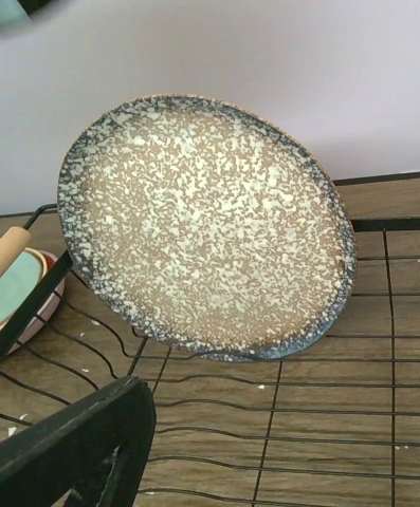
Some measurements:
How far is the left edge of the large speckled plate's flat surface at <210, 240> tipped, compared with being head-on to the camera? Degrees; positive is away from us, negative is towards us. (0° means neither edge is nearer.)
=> 25
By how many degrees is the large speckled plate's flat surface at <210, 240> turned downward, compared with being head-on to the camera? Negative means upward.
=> 32
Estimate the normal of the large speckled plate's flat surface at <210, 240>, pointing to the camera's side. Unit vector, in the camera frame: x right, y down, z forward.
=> (-0.36, 0.52, -0.77)
